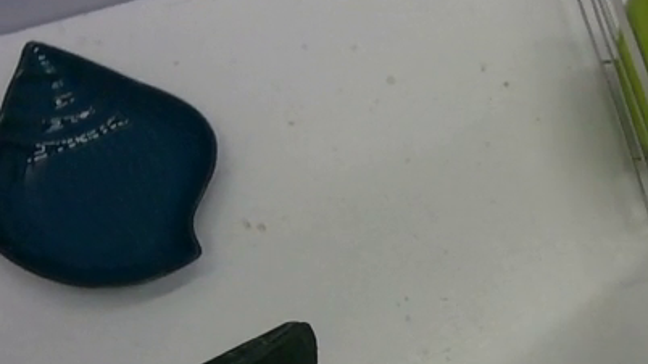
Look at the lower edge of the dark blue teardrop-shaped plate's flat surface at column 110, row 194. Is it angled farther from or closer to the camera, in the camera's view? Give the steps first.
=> Normal (right, down, forward): [0.02, -0.44, -0.90]
Result: closer
